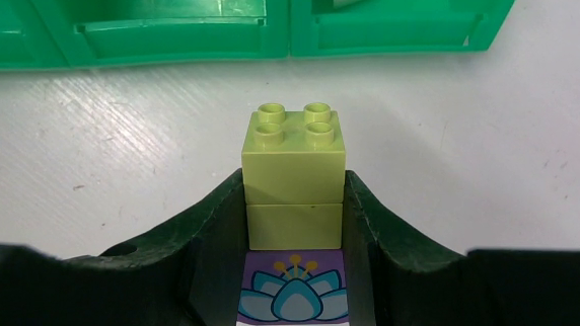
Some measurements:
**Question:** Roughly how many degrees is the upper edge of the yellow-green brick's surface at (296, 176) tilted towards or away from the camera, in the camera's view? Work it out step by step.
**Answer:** Normal (right, down, forward): [-0.02, 0.52, -0.85]
Result: towards by 33 deg

